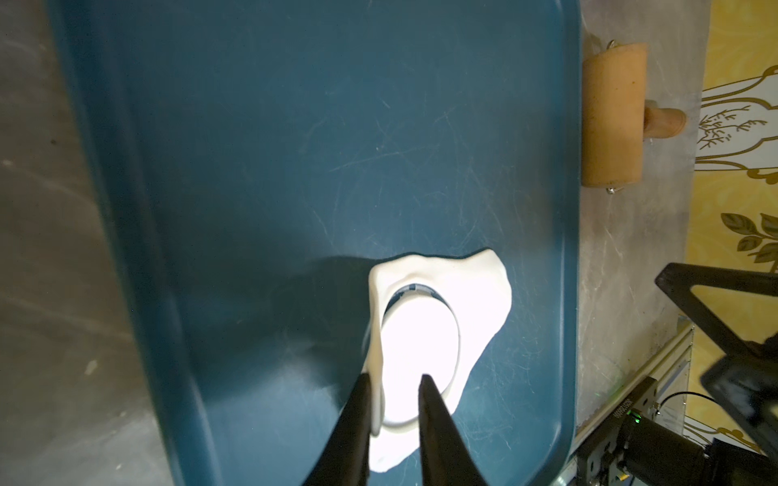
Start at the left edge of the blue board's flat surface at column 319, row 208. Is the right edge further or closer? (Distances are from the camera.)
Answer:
Further.
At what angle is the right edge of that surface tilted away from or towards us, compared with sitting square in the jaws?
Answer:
31° away from us.
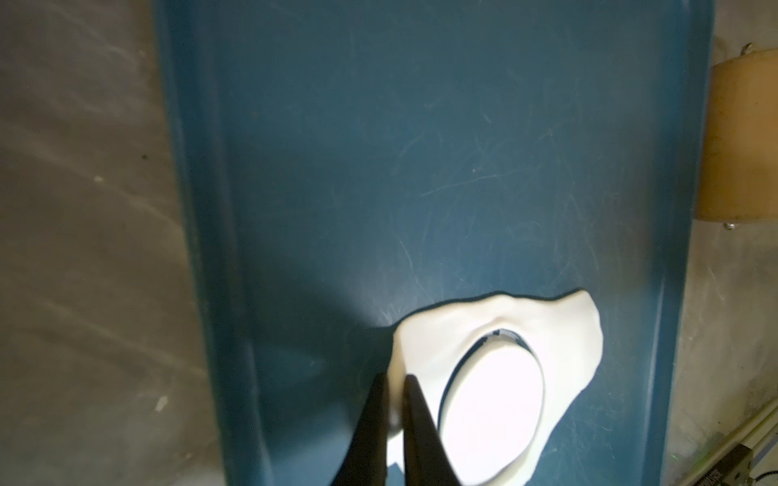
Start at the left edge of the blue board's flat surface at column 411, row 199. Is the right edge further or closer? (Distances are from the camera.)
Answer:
Further.
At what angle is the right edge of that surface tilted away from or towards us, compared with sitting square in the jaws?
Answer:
24° away from us.
